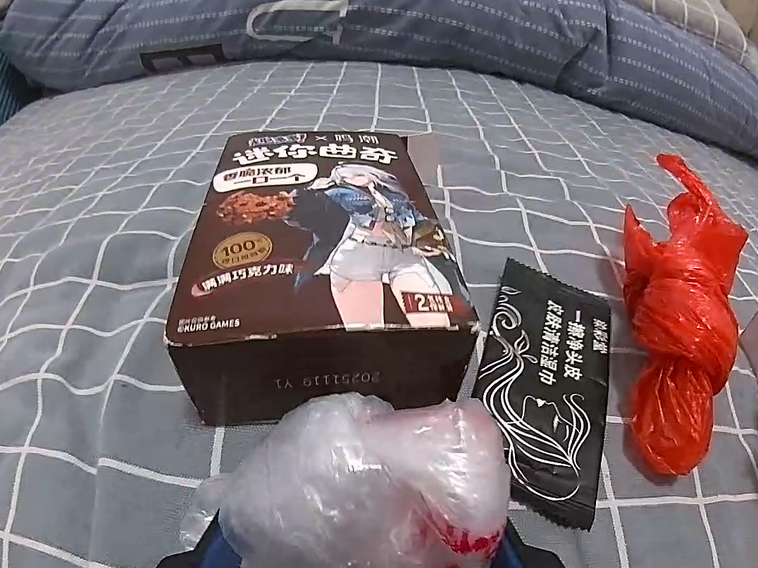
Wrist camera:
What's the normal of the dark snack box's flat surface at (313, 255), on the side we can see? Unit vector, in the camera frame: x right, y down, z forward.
[0.08, -0.75, -0.66]
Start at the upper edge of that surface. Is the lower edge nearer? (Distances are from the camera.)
yep
